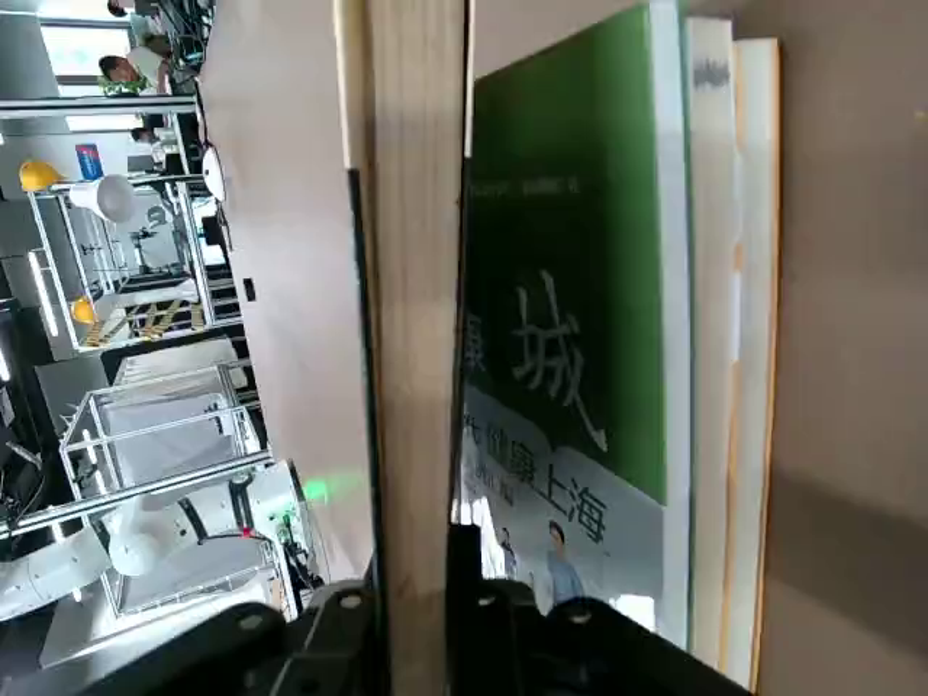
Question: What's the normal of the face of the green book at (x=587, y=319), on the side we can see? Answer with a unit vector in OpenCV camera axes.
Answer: x=-0.89, y=0.22, z=-0.40

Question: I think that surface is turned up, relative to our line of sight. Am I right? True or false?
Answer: false

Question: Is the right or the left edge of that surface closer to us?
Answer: right

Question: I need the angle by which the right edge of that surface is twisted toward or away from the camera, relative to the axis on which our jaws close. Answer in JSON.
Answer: {"direction": "toward", "degrees": 63}

